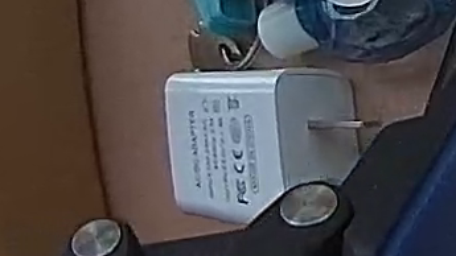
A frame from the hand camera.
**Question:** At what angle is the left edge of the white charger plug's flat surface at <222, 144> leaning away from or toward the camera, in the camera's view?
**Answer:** 55 degrees away

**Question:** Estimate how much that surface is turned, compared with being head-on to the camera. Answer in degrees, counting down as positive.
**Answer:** 5

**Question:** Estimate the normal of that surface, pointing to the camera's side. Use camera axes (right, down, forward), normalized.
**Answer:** (-0.81, 0.04, -0.58)

